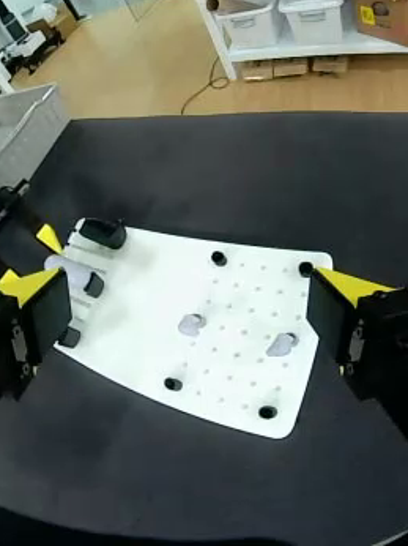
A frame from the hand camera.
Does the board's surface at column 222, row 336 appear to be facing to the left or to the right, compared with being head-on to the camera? To the left
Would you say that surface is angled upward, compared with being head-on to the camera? Yes
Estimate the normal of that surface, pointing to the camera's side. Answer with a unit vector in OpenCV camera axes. [-0.34, -0.38, -0.86]
